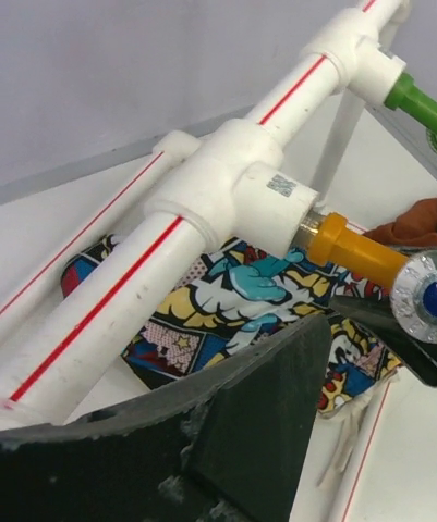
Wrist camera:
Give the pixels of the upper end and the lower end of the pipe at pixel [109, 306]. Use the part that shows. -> [182, 218] and [19, 413]
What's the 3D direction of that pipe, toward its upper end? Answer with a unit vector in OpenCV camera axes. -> x=0.47, y=-0.75, z=0.47
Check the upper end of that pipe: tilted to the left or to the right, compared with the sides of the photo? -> to the right
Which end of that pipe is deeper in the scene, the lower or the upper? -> the upper end
